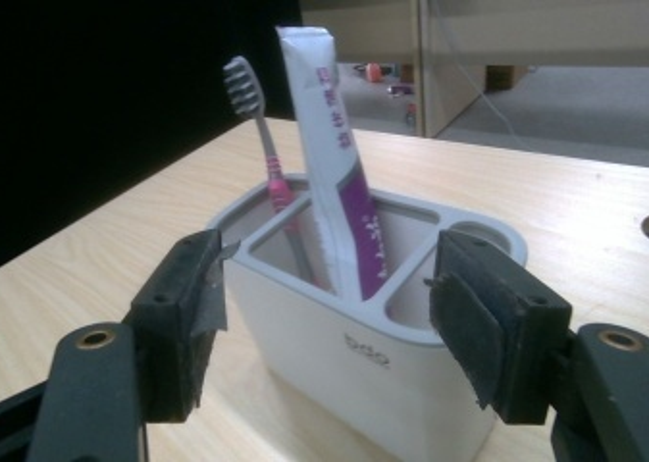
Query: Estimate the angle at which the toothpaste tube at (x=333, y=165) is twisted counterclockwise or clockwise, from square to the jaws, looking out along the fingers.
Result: counterclockwise by 16°
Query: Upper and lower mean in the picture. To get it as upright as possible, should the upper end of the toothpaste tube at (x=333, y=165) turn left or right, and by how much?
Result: turn it right by 3°
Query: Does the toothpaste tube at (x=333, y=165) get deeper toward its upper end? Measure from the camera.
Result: no
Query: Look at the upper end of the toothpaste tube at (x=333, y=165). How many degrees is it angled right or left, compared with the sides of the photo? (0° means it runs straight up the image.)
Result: left by 13°
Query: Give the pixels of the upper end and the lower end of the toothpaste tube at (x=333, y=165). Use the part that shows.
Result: (x=299, y=21) and (x=364, y=299)
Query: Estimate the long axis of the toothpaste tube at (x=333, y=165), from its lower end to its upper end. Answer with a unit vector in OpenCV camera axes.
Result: [-0.23, -0.89, -0.40]
